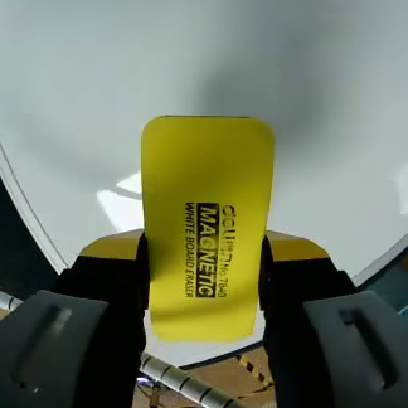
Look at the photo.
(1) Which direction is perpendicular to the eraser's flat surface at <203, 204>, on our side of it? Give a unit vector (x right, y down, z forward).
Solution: [0.03, 0.22, -0.97]
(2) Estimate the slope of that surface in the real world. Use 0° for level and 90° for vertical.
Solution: 6 degrees
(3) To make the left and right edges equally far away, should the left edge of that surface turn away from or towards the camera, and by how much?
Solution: turn it 2 degrees away from the camera
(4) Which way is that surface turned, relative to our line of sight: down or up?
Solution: down
